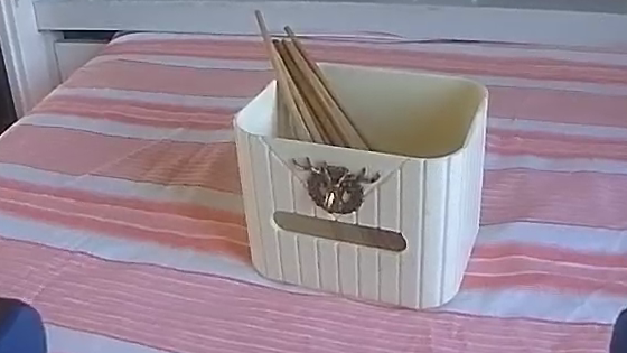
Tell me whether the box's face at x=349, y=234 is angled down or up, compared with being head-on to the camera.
Down
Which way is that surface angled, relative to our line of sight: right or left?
Left
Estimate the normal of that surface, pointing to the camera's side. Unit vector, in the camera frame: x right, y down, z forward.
x=-0.38, y=0.52, z=-0.77
